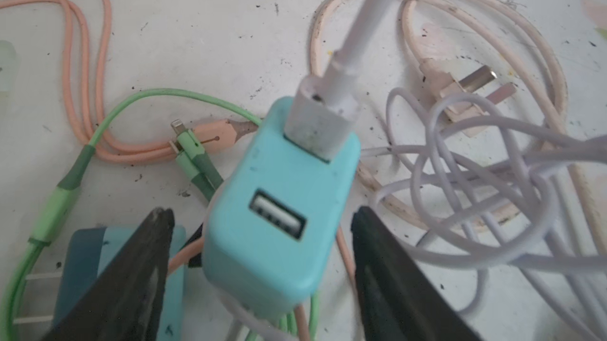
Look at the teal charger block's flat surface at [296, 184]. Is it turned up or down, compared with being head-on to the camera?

up

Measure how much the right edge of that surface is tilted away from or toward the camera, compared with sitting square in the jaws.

5° away from the camera

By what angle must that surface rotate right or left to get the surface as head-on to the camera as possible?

turn it 11° left

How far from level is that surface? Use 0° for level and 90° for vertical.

5°

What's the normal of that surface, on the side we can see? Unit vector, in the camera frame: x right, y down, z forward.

[0.20, -0.30, -0.94]

